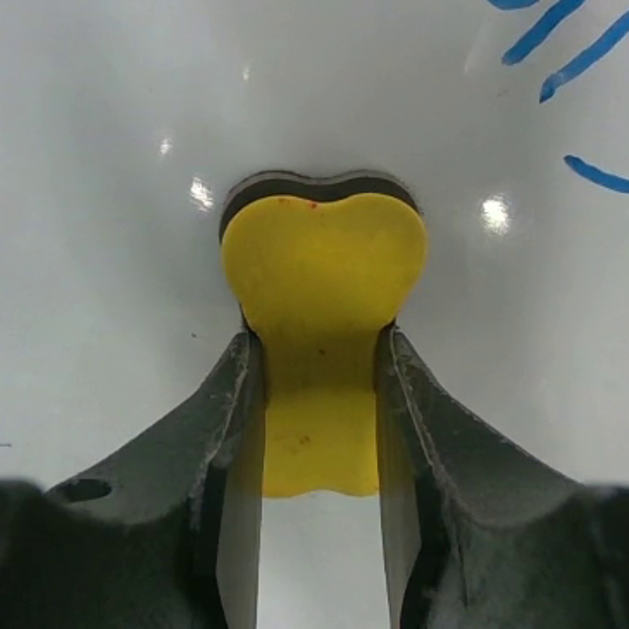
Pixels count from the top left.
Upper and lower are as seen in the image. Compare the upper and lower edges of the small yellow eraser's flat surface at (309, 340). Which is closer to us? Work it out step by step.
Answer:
Normal (right, down, forward): [0.04, 0.46, -0.89]
Result: Upper
